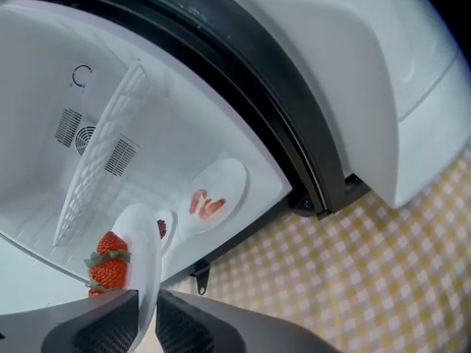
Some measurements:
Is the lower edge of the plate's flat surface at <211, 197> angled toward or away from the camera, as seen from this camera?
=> toward
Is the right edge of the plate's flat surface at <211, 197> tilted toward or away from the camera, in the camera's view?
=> toward
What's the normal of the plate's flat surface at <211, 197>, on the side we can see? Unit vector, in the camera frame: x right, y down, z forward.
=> x=-0.58, y=-0.54, z=-0.62
